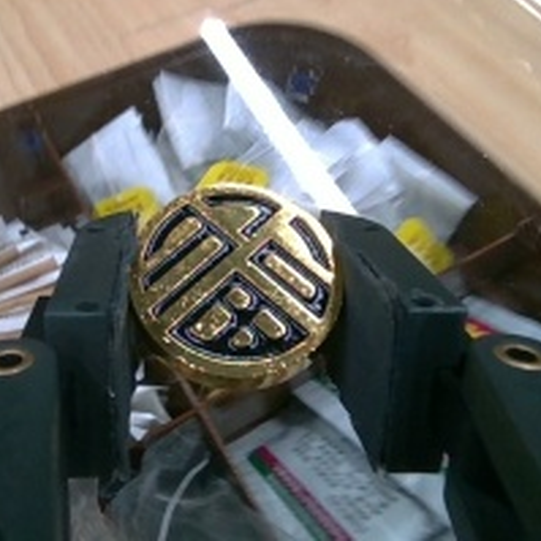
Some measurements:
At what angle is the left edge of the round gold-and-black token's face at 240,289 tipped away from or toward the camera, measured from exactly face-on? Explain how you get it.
Normal (right, down, forward): (0.07, -0.45, -0.89)
Result: 2° toward.
